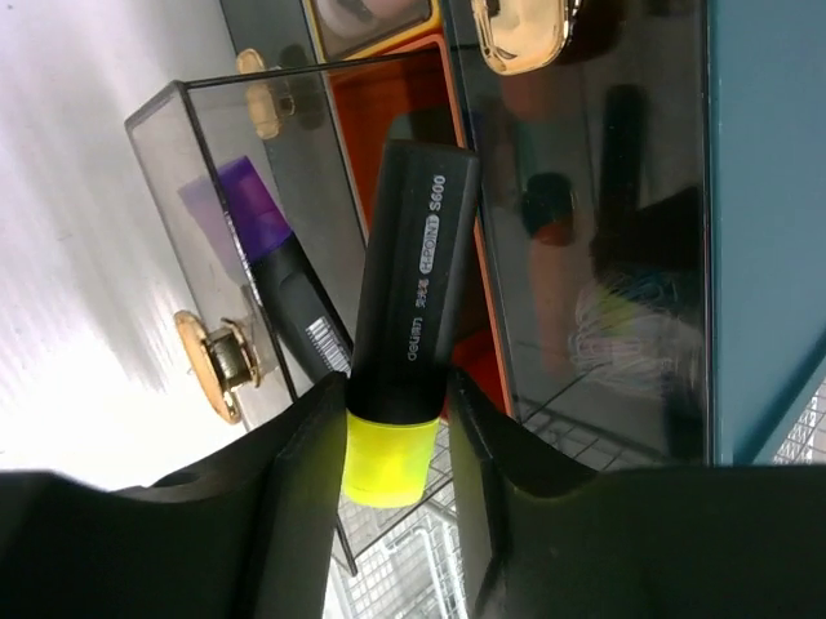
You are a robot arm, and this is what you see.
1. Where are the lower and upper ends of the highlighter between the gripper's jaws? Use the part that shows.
<382, 507> and <431, 143>
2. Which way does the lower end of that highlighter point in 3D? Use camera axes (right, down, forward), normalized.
[-0.13, 0.94, 0.31]
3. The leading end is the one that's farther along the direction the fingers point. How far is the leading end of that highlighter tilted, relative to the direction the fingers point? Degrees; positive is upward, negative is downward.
58
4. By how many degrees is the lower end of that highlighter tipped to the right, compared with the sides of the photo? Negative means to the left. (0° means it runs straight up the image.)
-8
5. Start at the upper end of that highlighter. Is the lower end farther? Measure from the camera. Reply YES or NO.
YES
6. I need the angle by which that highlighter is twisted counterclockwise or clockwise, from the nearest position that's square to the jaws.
CW by 10°
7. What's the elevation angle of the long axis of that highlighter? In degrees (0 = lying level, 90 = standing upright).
11°
